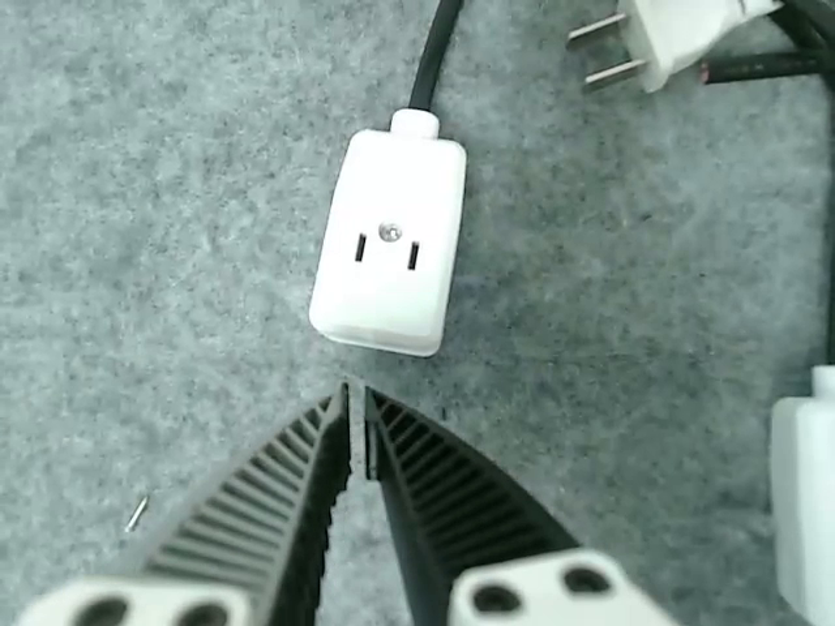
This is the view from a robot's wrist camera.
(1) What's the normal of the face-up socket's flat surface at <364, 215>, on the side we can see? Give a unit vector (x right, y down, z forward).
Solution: (-0.05, -0.20, -0.98)
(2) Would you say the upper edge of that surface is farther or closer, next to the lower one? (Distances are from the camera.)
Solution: Farther.
